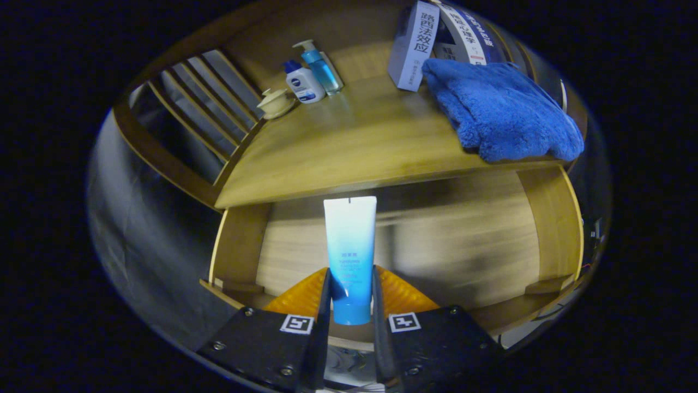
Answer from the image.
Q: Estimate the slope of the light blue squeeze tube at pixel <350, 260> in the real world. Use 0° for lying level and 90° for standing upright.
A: 22°.
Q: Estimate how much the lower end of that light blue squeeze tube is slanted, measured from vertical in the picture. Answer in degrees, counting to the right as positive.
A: -1
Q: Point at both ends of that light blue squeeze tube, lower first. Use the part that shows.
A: <348, 324> and <351, 196>
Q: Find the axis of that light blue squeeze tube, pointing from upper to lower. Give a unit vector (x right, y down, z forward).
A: [-0.02, 0.99, -0.10]
